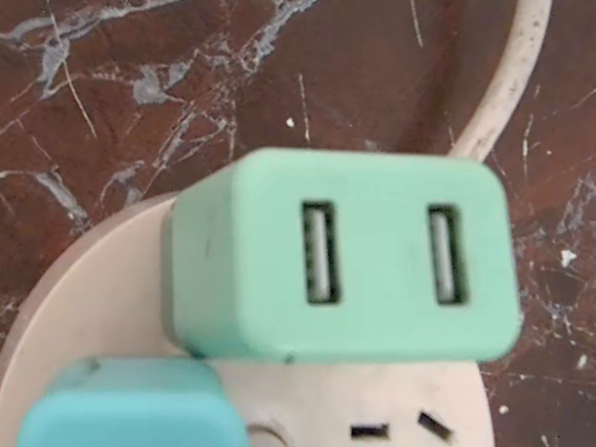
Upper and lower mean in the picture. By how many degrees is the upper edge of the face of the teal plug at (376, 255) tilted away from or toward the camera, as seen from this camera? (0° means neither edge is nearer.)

2 degrees away from the camera.

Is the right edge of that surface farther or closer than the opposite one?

Farther.

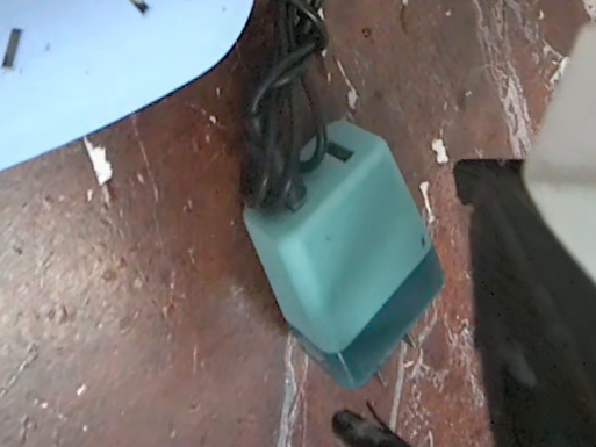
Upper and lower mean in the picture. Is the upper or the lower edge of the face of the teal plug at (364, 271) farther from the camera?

The lower edge.

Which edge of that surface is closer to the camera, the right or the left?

The left edge.

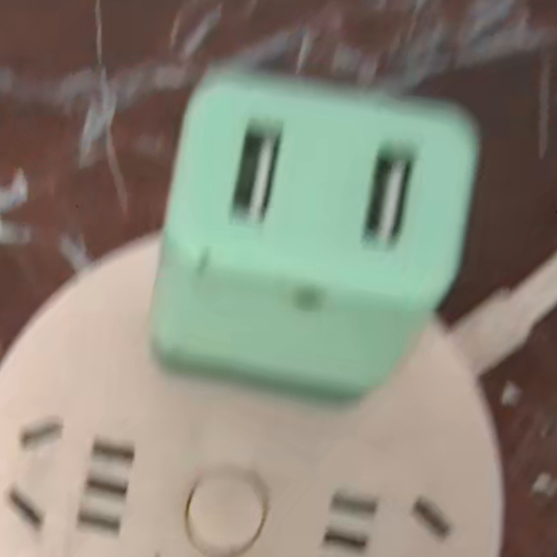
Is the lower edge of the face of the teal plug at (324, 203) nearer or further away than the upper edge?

Nearer.

